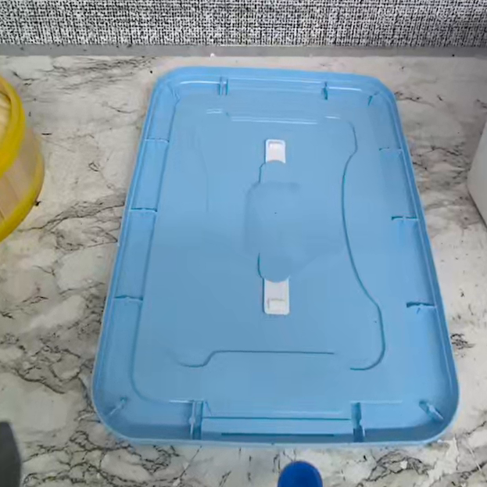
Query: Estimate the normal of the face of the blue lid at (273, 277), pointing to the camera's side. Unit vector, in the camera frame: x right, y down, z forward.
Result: (0.02, -0.54, -0.84)
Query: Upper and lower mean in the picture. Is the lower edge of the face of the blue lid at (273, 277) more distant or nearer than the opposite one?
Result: nearer
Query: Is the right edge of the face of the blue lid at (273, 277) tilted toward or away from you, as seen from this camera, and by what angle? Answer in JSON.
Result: {"direction": "away", "degrees": 4}
